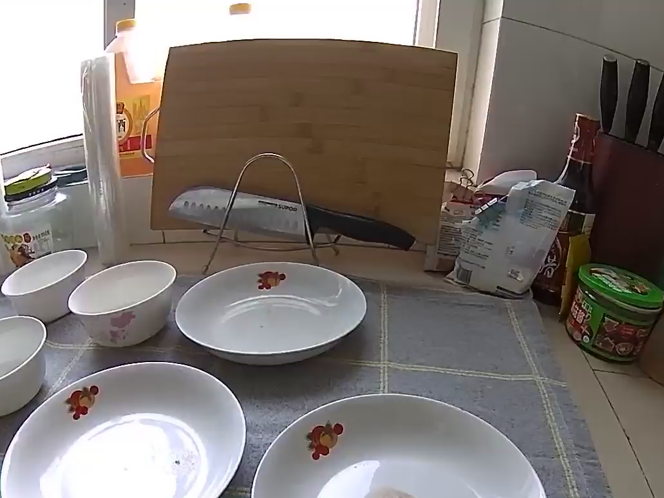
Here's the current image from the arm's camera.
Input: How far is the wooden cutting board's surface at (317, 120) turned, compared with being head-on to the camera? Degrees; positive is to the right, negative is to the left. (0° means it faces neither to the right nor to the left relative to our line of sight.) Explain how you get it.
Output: Normal (right, down, forward): (-0.07, 0.05, -1.00)
Result: -6
